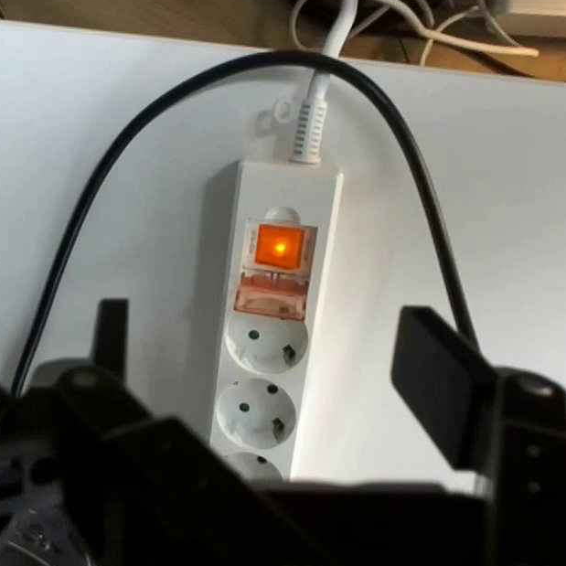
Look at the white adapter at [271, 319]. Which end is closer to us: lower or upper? upper
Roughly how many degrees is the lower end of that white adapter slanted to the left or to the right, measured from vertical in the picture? left by 8 deg
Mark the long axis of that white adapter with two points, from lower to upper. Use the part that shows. [249, 479] and [292, 163]
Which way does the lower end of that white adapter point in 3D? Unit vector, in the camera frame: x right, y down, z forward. [-0.13, 0.92, 0.37]
